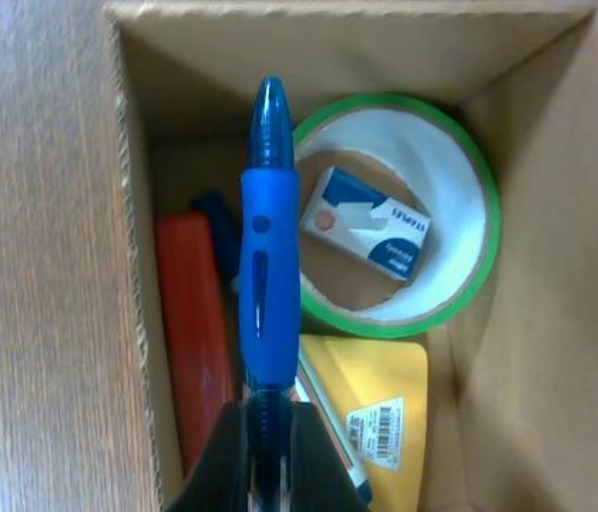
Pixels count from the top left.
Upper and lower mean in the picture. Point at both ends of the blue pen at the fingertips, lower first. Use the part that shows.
(x=269, y=509) and (x=273, y=77)
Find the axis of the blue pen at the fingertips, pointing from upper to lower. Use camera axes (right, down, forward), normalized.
x=-0.01, y=1.00, z=0.01
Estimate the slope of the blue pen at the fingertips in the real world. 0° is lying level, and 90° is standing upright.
4°
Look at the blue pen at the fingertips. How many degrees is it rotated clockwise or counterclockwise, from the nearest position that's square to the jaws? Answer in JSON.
{"direction": "none", "degrees": 0}
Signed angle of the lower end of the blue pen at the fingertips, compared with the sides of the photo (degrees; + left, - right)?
1
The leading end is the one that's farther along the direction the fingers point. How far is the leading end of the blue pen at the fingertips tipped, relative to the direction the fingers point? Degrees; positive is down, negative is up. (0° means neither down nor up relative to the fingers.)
-66
